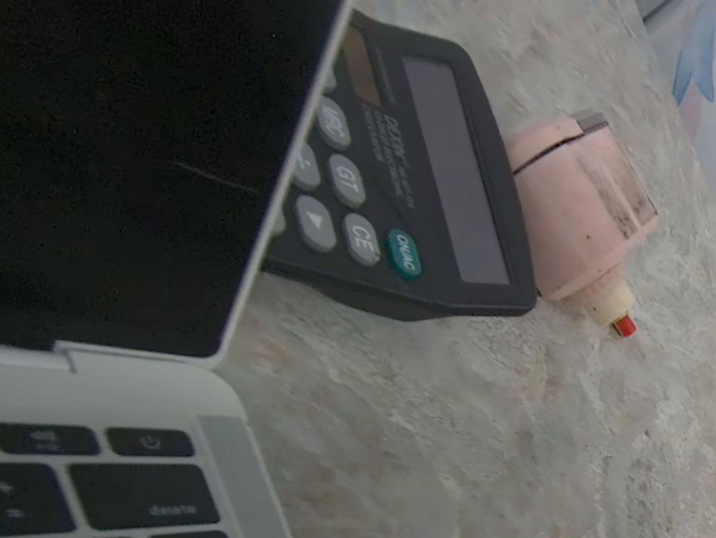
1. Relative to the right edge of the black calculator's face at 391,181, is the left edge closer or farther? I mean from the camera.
Closer
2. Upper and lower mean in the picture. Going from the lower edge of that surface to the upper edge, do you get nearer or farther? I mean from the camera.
Farther
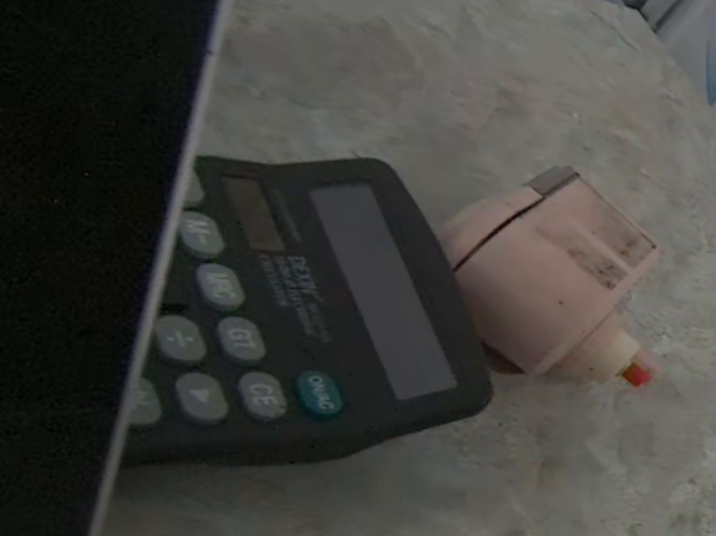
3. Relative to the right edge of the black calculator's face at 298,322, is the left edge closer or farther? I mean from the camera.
Closer
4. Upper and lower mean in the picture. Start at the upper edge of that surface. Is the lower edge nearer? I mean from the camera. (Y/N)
Y
